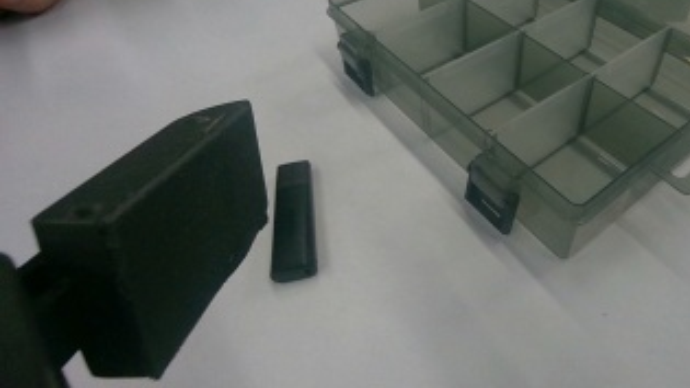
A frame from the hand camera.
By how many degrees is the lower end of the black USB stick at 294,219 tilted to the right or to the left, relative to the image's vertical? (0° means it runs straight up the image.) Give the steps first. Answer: Ends: lower 292,280; upper 295,161
Result: 1 degree left
